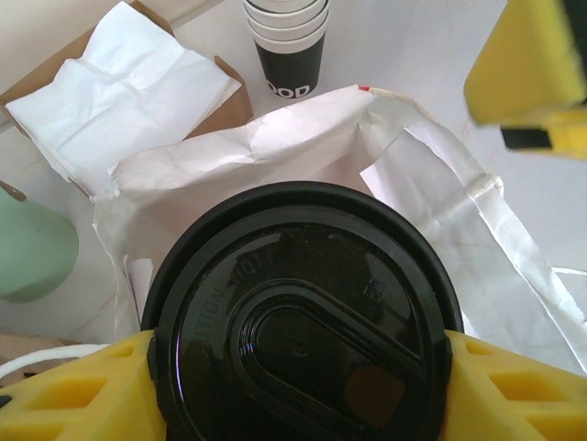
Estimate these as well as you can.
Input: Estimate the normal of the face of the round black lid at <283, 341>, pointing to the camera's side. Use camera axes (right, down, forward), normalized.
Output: [0.00, -0.25, -0.97]
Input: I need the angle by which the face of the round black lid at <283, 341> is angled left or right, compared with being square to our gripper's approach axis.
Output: right by 1°
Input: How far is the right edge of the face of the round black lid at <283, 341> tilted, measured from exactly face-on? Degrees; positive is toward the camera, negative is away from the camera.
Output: 2
